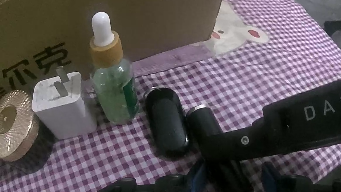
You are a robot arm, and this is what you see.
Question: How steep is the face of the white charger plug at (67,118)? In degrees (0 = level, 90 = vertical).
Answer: 89°

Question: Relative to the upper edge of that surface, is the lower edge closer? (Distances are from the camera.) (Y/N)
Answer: N

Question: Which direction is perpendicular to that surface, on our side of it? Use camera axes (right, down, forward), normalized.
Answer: [0.25, 0.79, -0.56]

